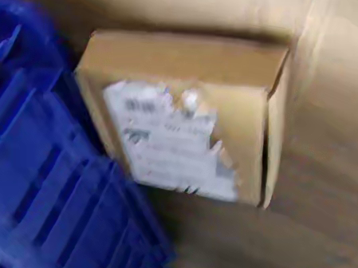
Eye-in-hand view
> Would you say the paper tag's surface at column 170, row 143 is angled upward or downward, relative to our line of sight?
downward
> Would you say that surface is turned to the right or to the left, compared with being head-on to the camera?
to the left
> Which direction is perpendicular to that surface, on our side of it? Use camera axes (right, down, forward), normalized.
[-0.33, 0.73, -0.60]
